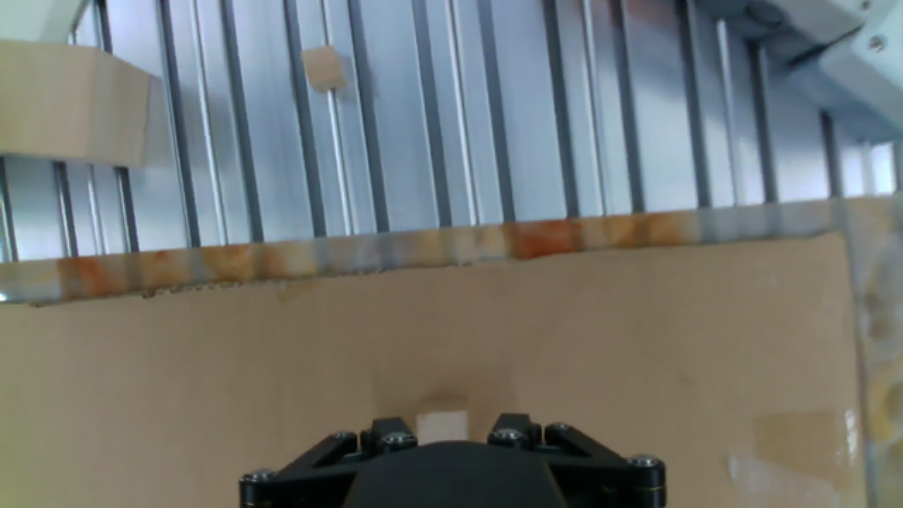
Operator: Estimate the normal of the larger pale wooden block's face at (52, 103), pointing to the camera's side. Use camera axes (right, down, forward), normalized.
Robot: x=0.04, y=0.04, z=-1.00
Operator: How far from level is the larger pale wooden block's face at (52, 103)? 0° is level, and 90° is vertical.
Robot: 8 degrees.
